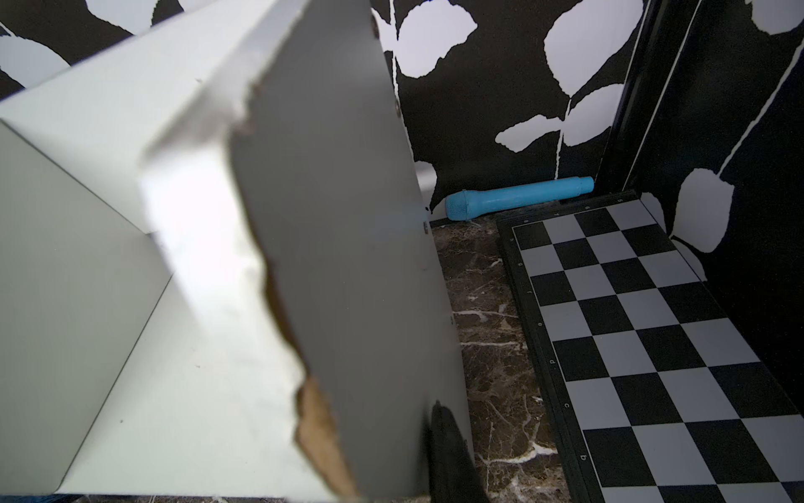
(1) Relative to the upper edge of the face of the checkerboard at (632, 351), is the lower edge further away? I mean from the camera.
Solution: No
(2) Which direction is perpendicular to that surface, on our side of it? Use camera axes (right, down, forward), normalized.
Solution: [-0.28, -0.59, -0.76]
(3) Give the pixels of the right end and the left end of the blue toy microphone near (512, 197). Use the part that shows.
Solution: (593, 183) and (445, 209)
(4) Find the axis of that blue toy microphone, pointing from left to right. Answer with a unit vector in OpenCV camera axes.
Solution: [0.99, -0.16, -0.03]
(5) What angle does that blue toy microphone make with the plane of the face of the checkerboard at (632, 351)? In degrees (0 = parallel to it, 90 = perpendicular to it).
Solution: 9°
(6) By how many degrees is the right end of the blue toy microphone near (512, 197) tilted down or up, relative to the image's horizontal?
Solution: Up by 10°
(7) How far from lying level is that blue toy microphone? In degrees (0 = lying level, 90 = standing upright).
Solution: 9°
